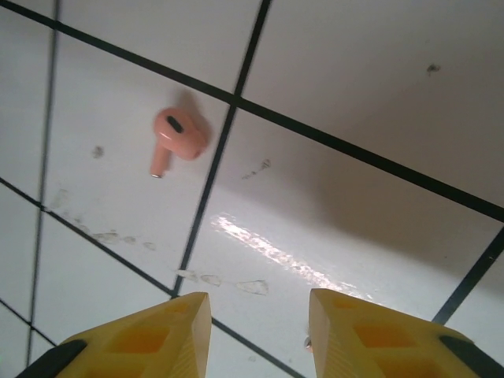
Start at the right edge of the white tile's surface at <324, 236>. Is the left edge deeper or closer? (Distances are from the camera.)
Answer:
Deeper.
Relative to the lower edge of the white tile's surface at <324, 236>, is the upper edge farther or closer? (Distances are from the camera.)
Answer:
Closer.
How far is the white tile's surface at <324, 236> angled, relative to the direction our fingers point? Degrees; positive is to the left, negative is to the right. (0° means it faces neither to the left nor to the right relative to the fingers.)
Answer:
23
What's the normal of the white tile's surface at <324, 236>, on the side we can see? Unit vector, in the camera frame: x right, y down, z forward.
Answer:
(-0.39, 0.23, -0.89)
